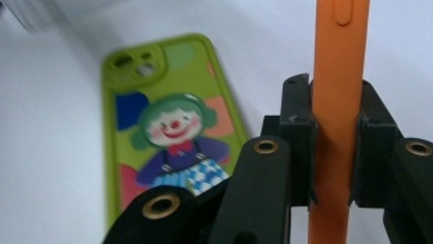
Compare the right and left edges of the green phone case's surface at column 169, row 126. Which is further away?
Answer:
left
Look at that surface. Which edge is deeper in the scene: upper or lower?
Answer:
upper
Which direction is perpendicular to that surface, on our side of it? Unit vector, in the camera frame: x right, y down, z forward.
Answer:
x=-0.14, y=-0.55, z=-0.82
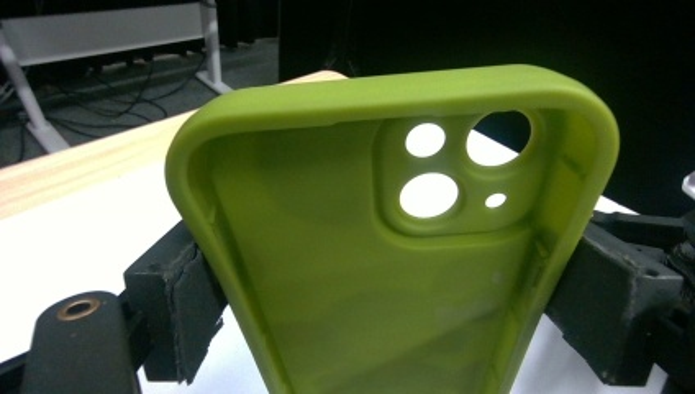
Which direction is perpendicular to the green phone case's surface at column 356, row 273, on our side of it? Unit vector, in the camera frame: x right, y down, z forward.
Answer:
x=0.03, y=0.52, z=-0.86
